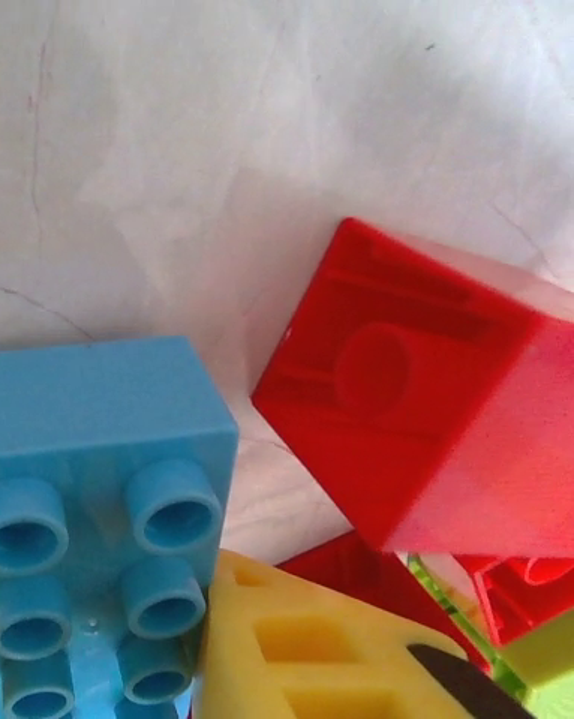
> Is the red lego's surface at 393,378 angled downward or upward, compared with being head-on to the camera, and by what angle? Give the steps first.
Normal (right, down, forward): (-0.75, -0.15, -0.64)
Result: 10 degrees upward
